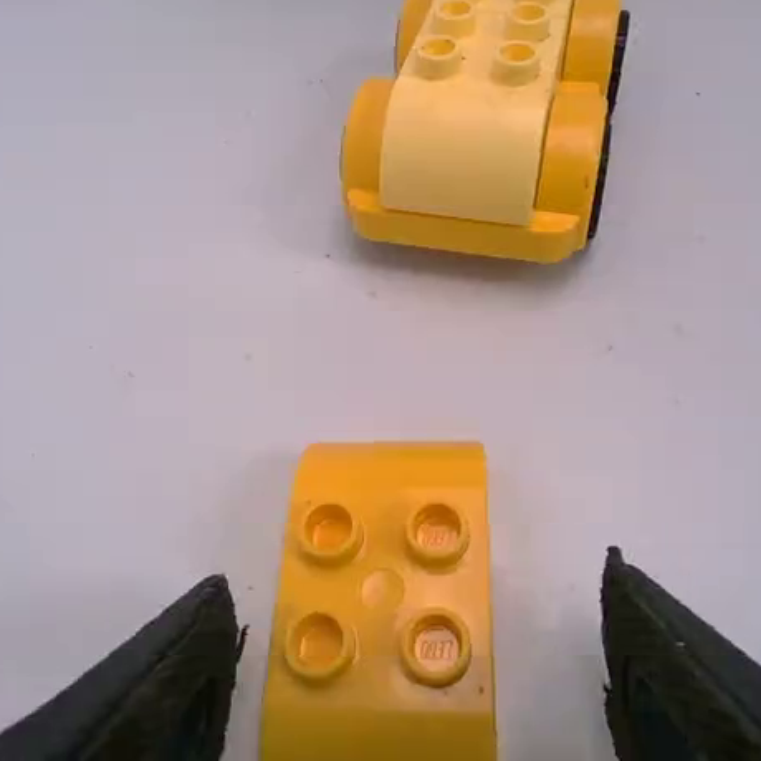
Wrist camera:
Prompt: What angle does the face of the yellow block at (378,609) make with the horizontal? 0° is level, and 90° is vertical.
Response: 4°

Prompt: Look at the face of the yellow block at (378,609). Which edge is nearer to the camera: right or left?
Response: right

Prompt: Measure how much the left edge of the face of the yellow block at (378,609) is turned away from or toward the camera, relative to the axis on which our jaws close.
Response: 6° away

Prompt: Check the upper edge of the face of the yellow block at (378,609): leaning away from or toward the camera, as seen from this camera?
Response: away

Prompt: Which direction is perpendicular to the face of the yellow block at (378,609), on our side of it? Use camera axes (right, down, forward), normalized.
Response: (-0.16, -0.50, -0.85)

